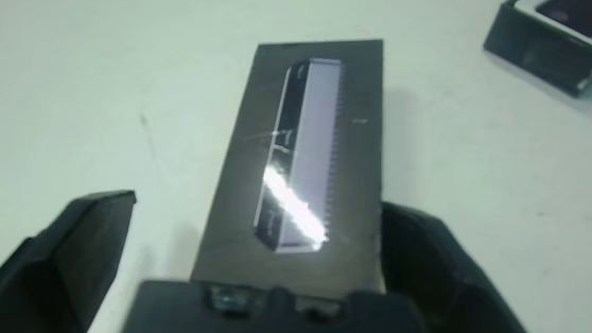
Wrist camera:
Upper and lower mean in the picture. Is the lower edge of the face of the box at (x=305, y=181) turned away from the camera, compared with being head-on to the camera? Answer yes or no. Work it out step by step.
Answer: Normal (right, down, forward): (-0.04, -0.63, -0.78)
Result: no
